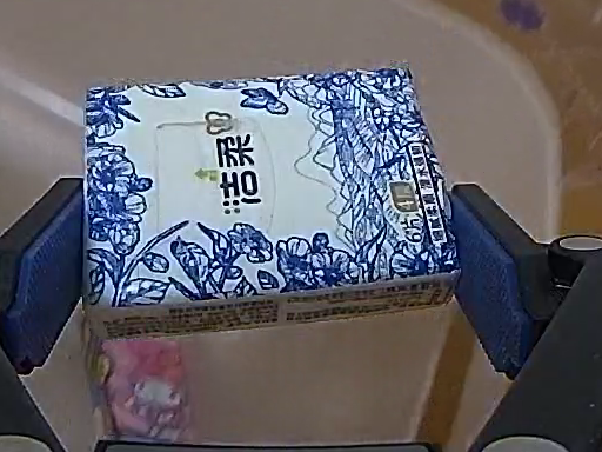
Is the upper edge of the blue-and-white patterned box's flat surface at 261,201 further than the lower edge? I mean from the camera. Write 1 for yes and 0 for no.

1

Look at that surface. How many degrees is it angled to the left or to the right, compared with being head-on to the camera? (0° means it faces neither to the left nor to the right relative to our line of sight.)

right by 4 deg

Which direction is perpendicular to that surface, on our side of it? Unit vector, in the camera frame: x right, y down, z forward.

[0.09, -0.45, -0.89]

